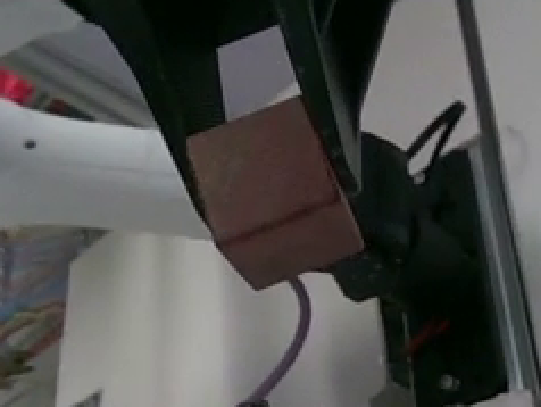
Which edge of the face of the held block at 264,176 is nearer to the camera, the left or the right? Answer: Right.
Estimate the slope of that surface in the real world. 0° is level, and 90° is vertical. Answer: 36°.
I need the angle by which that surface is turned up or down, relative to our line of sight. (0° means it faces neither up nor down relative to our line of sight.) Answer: Up by 27°.
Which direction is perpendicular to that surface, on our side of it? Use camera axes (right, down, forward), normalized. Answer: x=-0.26, y=-0.41, z=-0.87
